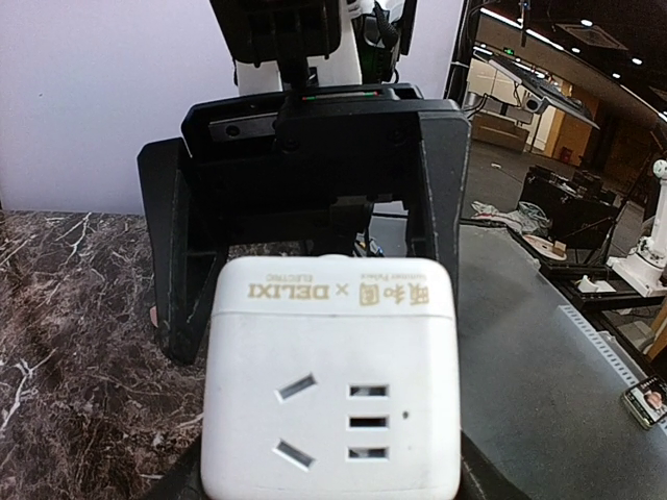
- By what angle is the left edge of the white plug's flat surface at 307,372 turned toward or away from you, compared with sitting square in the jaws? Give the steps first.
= Normal (right, down, forward): x=-0.01, y=-0.41, z=-0.91
Line between the fingertips: x=1.00, y=-0.02, z=0.01
Result: 0 deg.
